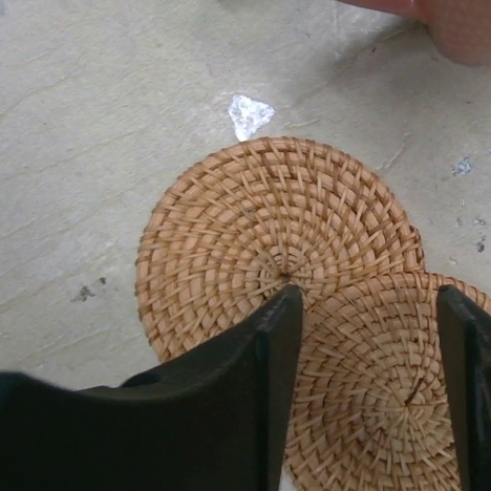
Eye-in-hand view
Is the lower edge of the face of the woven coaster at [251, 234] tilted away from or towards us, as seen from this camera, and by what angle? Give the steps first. Normal (right, down, forward): [-0.21, -0.01, -0.98]
Result: towards by 2 degrees
